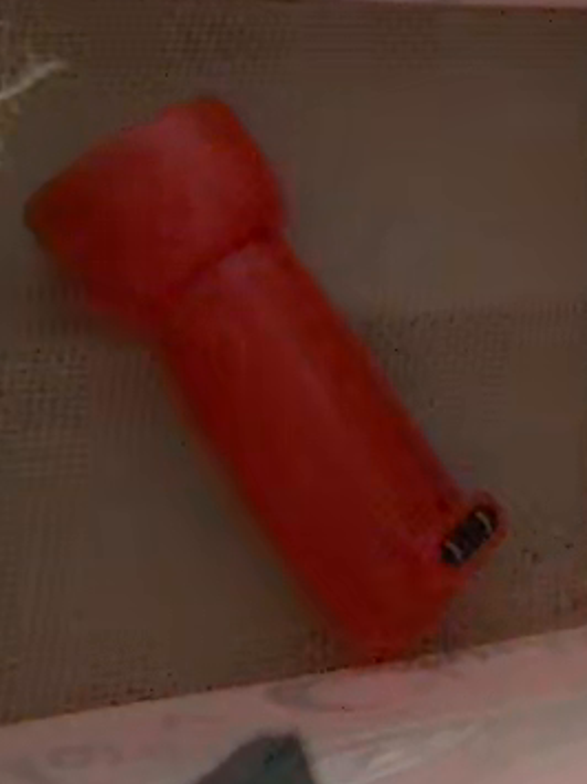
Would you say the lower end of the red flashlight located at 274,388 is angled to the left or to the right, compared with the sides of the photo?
right

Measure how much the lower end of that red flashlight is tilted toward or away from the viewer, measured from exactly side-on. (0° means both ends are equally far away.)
4 deg toward

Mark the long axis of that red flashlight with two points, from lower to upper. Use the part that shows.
432,641 and 115,132

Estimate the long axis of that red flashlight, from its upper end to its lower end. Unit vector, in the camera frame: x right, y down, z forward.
(0.55, 0.84, -0.06)

